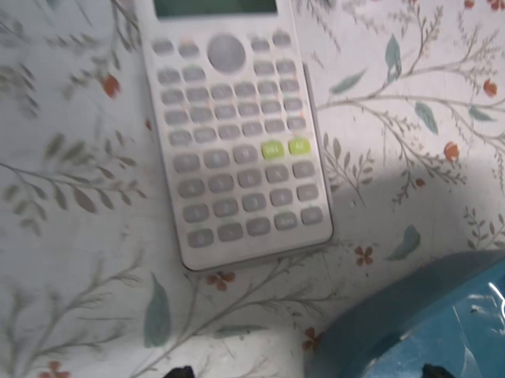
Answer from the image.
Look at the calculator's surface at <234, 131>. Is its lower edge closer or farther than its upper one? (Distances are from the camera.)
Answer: Closer.
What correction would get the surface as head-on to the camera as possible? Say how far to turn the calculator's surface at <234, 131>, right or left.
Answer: Turn it 3° right.
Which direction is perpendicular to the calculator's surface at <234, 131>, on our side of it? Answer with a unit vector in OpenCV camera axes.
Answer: (0.00, -0.17, -0.99)
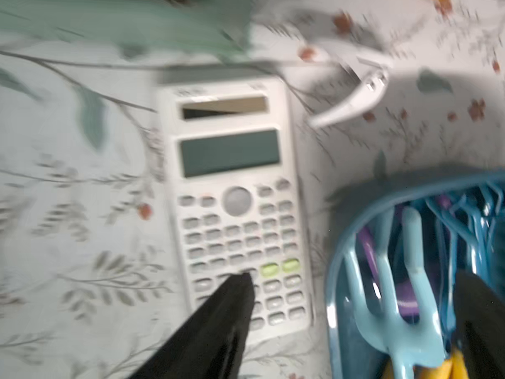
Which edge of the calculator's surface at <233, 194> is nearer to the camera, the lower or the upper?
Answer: The upper edge.
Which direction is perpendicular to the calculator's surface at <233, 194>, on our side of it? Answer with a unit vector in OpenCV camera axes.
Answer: (-0.09, 0.29, -0.95)
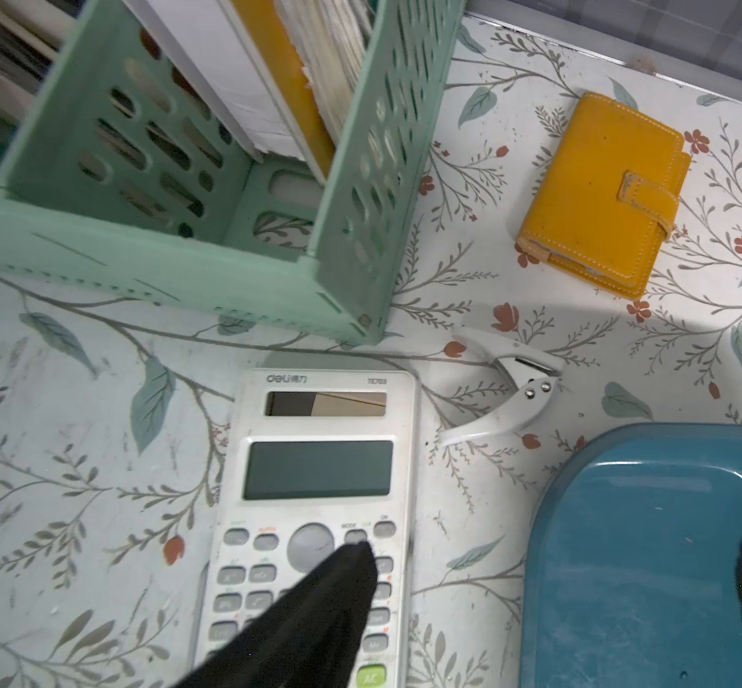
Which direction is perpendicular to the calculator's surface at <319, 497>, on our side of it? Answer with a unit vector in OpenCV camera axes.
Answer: (-0.23, -0.23, -0.95)
